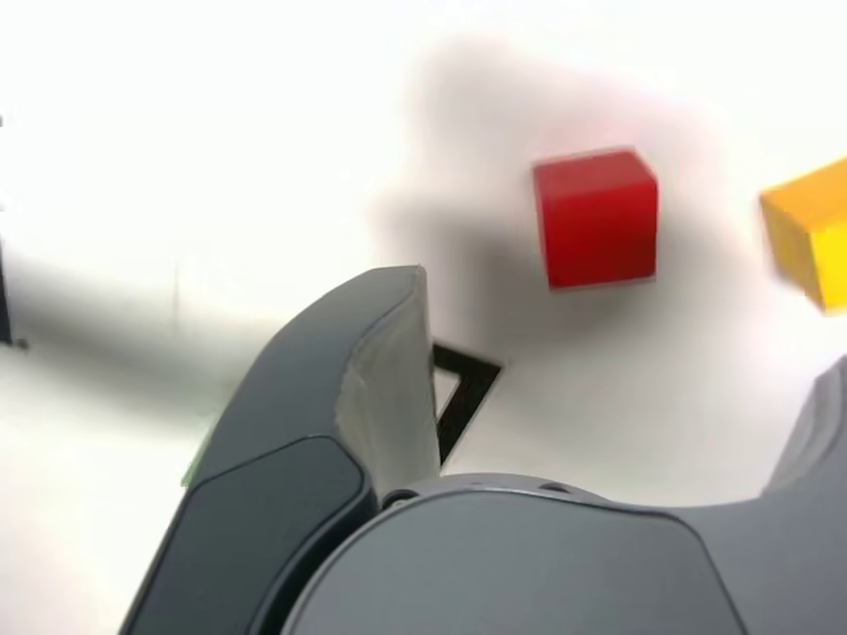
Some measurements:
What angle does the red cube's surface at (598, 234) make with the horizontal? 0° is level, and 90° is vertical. 4°.
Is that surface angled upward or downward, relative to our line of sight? Downward.
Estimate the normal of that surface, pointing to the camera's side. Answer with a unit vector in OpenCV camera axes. [-0.13, 0.50, -0.86]
